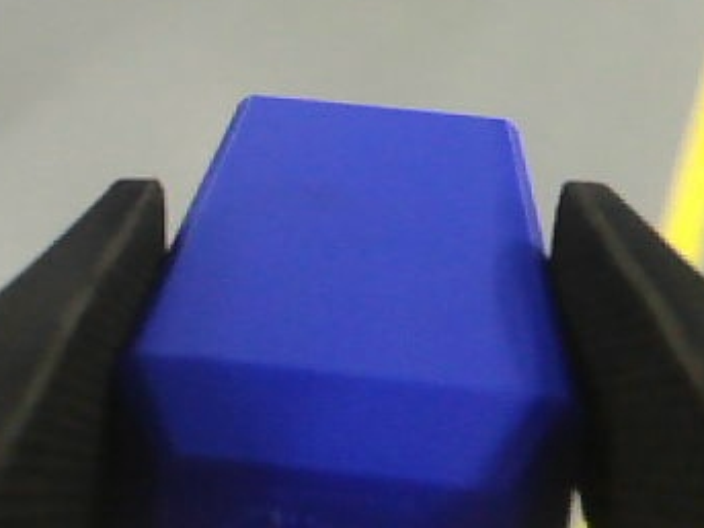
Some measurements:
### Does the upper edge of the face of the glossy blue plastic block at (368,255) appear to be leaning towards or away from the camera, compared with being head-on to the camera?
away from the camera

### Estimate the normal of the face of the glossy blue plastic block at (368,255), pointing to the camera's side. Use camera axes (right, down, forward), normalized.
x=0.07, y=-0.84, z=-0.54

